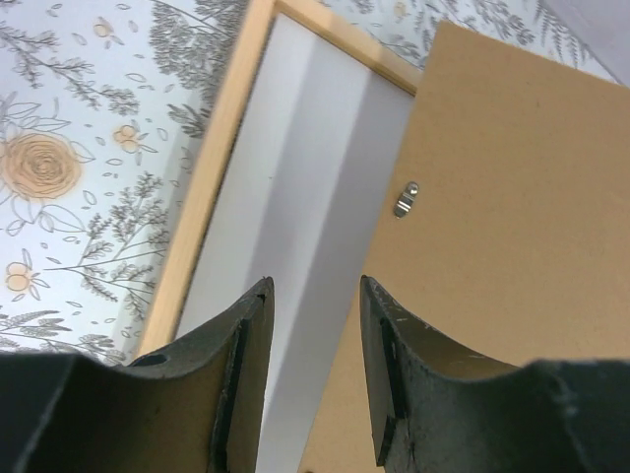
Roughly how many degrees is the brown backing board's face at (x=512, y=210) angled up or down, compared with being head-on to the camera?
4° up
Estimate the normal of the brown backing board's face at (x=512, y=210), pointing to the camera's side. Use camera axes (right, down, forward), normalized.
x=0.04, y=0.00, z=-1.00
